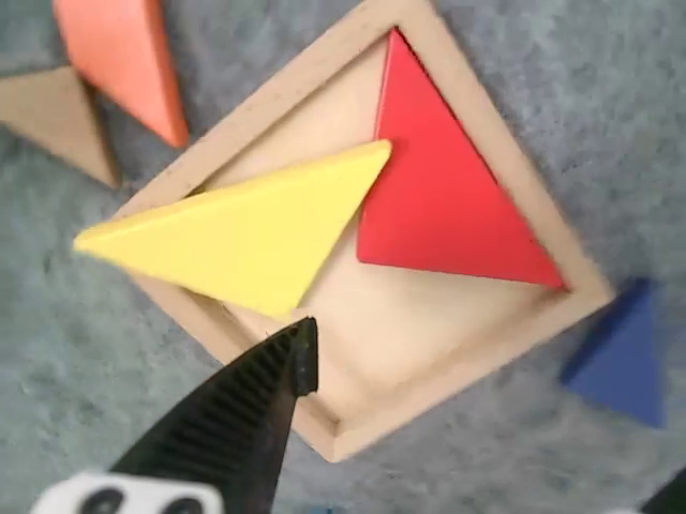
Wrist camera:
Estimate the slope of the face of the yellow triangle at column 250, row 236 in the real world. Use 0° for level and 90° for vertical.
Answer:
4 degrees
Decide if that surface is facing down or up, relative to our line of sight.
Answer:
down
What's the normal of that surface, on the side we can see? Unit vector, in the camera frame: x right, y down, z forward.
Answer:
[0.04, 0.46, -0.89]
